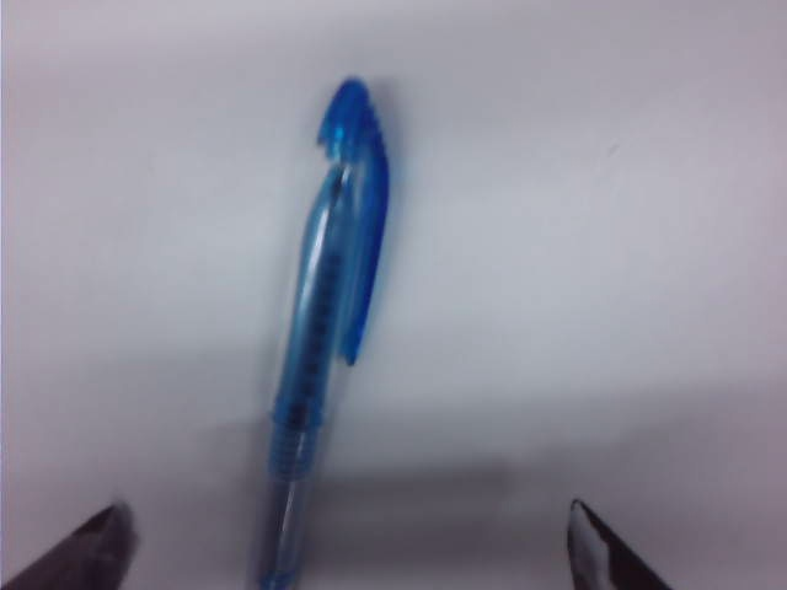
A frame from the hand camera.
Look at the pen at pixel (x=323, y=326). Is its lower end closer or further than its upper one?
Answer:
Further.
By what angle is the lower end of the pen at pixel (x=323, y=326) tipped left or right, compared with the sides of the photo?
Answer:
Left by 13 degrees.
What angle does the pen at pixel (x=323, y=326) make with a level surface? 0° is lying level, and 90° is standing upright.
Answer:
3 degrees.
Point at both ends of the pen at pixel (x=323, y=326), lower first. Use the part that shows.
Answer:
(x=263, y=589) and (x=377, y=83)
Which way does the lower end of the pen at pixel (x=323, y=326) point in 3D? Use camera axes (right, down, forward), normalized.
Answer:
x=-0.24, y=0.93, z=0.27
